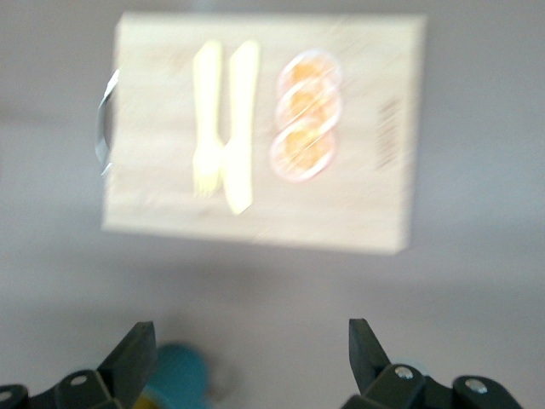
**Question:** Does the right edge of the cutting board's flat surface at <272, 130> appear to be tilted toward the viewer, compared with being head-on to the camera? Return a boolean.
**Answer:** True

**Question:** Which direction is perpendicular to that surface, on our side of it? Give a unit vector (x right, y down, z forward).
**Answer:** [-0.15, 0.01, -0.99]

